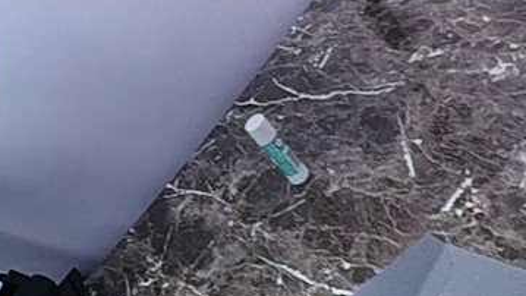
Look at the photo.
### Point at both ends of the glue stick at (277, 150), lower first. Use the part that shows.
(304, 183) and (249, 117)

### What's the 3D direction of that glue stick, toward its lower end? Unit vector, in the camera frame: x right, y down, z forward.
(0.57, 0.64, 0.52)

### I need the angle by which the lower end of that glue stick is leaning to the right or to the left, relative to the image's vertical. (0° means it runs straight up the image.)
Right by 40 deg

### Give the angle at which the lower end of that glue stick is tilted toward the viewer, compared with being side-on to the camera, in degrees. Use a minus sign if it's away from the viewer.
-33

